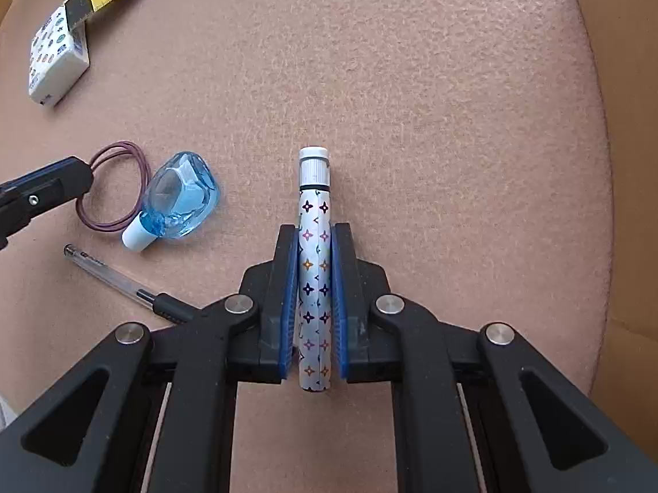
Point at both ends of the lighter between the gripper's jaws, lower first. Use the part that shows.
313,392 and 316,146
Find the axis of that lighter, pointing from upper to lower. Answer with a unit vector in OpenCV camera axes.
(-0.01, 1.00, -0.01)
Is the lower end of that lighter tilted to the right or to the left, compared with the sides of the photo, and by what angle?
1° to the left
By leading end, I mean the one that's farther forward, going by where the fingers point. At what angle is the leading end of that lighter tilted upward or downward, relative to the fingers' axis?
58° upward
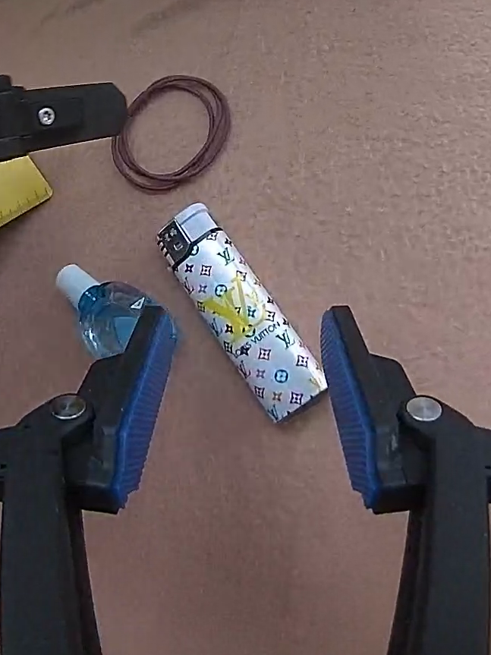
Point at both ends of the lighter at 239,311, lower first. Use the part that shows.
302,408 and 178,213
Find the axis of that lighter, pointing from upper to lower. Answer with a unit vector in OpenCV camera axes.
(0.52, 0.83, -0.22)
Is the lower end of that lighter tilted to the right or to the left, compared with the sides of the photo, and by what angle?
32° to the right
